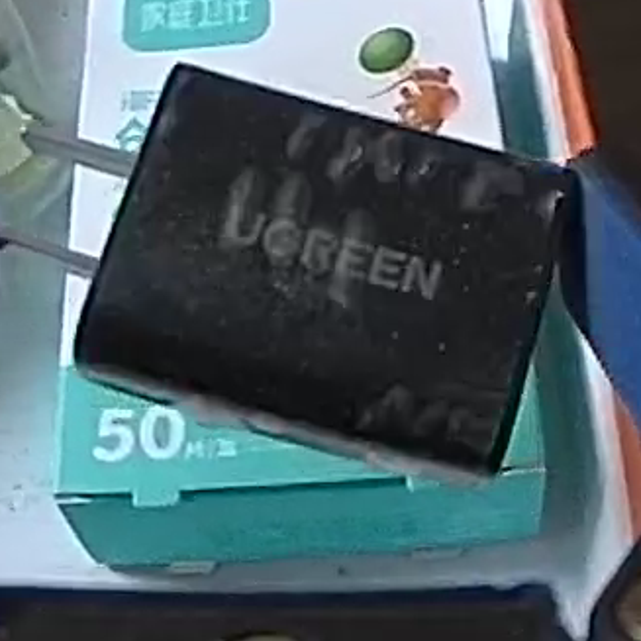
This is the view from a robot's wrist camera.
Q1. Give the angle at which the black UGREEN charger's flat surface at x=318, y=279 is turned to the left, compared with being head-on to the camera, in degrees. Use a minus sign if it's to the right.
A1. 1

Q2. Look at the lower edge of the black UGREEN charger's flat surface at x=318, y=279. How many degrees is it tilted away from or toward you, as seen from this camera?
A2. 11 deg toward

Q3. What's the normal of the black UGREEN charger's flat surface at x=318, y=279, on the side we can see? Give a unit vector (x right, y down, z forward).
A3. x=-0.01, y=-0.17, z=-0.99

